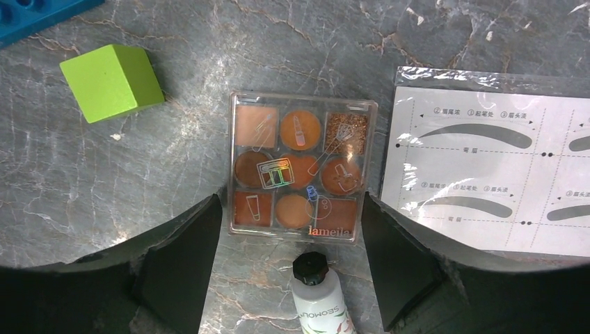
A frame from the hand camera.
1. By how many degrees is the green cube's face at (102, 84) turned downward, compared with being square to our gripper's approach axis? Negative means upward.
-34
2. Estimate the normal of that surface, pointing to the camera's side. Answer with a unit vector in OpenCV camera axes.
[-0.03, 0.28, -0.96]
